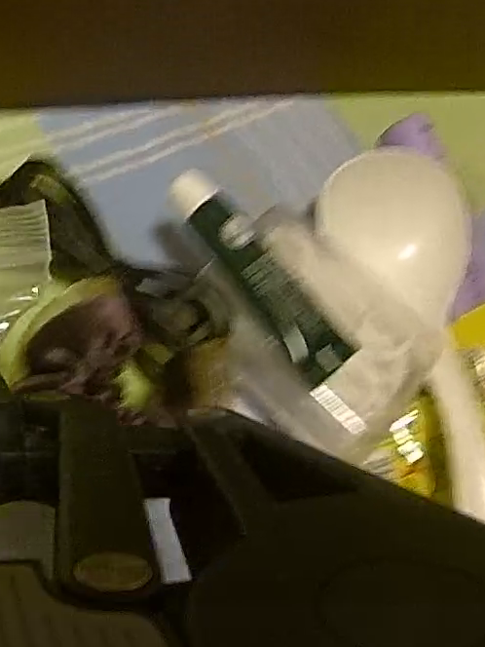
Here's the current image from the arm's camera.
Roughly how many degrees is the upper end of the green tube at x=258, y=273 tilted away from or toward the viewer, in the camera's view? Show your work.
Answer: Ends: upper x=178, y=177; lower x=334, y=372
Axis, lower to upper (right, down, forward): x=-0.62, y=-0.78, z=0.09
Result: 8° away
